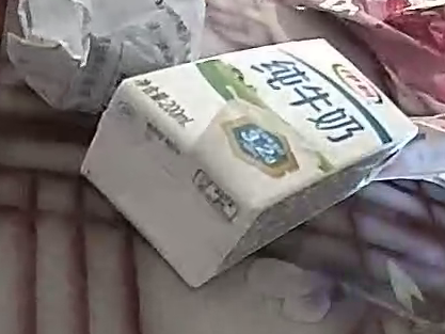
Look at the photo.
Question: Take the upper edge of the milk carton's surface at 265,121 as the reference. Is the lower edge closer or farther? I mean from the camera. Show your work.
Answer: Normal (right, down, forward): [0.45, -0.66, -0.60]
Result: closer

